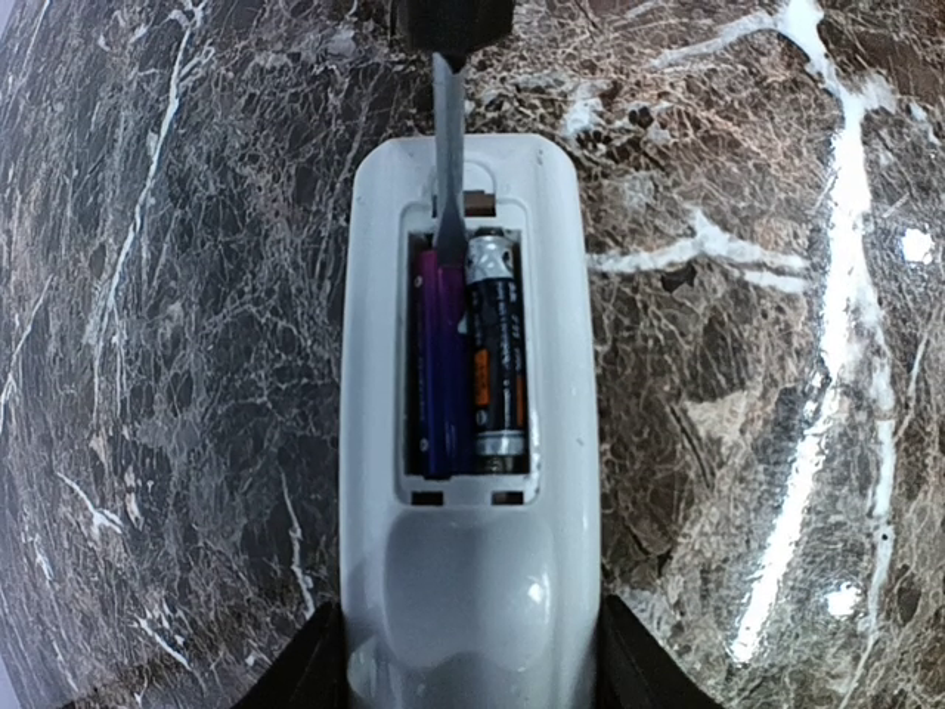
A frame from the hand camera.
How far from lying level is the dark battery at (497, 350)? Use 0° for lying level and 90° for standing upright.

13°

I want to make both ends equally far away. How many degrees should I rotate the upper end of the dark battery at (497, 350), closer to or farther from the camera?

turn it closer to the camera by 13°

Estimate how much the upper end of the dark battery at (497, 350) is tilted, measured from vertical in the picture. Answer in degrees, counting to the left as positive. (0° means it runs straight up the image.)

4

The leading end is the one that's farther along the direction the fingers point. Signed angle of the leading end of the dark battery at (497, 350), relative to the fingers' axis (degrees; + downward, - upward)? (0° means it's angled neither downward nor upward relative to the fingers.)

-54

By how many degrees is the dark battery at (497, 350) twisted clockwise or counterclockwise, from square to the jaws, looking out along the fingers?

counterclockwise by 3°

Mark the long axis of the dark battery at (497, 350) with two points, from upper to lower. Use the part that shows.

(487, 228) and (505, 472)

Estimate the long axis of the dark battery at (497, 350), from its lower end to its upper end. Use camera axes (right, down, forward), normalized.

(-0.06, -0.98, 0.21)

